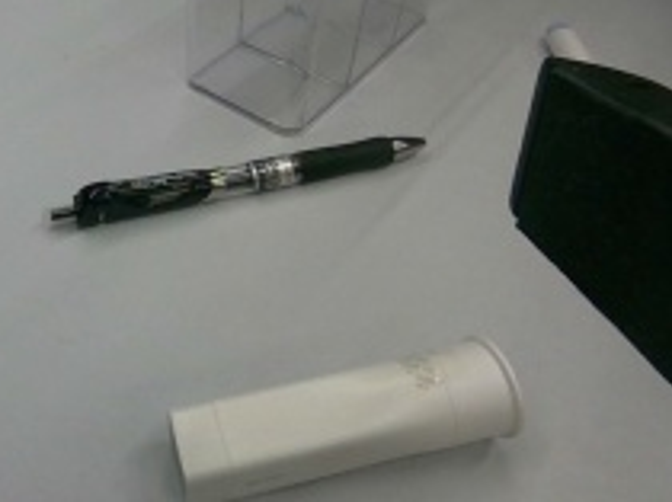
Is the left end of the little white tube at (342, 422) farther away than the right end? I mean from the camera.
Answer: No
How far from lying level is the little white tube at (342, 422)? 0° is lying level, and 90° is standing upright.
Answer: 2 degrees
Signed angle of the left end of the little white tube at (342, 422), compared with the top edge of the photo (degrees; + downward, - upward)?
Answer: 12
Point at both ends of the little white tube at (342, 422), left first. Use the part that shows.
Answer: (178, 457) and (516, 384)
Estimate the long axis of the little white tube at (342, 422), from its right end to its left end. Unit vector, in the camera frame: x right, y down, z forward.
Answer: (-0.93, 0.20, -0.30)
